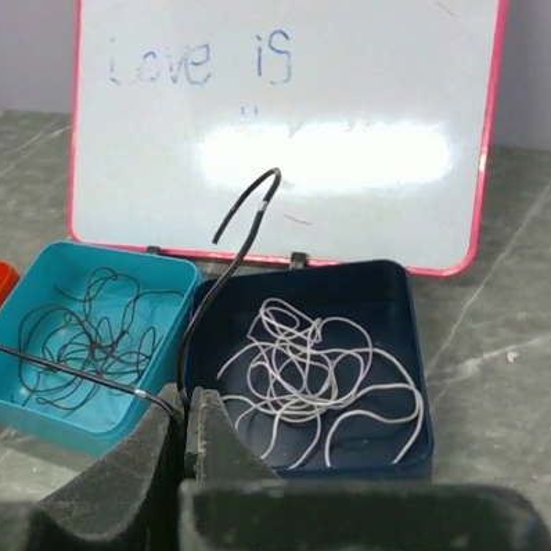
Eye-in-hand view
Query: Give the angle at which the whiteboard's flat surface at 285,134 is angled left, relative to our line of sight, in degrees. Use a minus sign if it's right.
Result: 19
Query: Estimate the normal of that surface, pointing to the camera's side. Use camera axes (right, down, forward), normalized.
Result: (-0.34, 0.02, -0.94)
